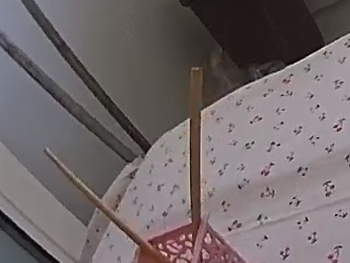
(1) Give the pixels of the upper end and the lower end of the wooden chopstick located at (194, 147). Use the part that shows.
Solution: (197, 67) and (196, 227)
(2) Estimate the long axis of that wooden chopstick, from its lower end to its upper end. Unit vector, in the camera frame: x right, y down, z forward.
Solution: (0.00, -0.98, -0.19)
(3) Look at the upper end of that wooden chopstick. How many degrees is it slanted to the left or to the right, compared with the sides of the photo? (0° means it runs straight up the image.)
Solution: 0°
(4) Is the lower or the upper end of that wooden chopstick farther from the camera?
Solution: the lower end
